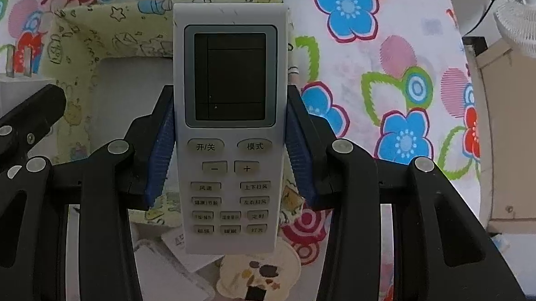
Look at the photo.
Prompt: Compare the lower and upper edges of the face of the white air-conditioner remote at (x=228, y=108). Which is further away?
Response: The lower edge

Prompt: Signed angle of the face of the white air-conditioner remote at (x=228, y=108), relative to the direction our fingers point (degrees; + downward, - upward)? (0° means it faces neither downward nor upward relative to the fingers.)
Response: -17

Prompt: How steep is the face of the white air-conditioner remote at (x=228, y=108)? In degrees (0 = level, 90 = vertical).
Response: 26°

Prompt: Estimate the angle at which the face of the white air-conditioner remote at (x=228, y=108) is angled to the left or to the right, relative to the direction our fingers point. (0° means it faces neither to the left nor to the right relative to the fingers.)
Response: 1° to the right

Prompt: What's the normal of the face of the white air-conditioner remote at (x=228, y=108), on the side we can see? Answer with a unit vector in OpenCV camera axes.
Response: [0.15, 0.41, -0.90]

